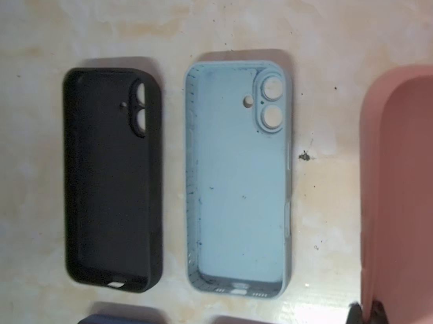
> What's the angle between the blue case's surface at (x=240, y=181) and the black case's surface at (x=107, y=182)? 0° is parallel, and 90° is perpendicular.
1 deg
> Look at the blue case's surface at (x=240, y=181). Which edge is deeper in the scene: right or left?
left
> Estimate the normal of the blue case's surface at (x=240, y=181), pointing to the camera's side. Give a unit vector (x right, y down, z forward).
x=-0.59, y=0.05, z=-0.81
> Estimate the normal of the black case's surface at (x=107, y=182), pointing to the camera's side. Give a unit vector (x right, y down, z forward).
x=-0.57, y=0.05, z=-0.82
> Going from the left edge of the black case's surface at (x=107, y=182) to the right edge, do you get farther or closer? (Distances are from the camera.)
closer
